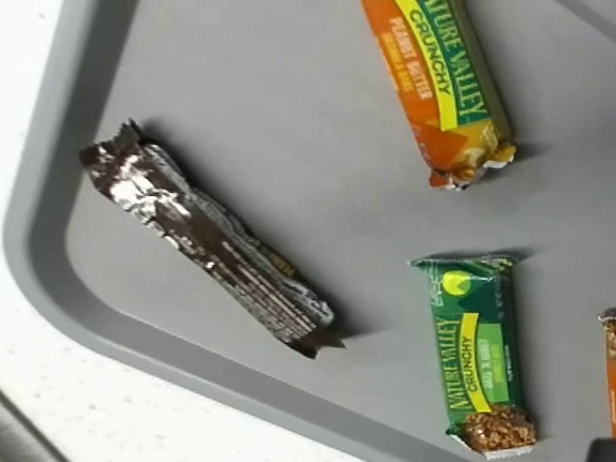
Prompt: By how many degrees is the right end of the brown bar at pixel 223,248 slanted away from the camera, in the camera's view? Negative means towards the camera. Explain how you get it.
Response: Ends: right 330,341; left 96,140
Axis, left to right (right, down, forward): (0.70, 0.71, 0.11)
Result: 4

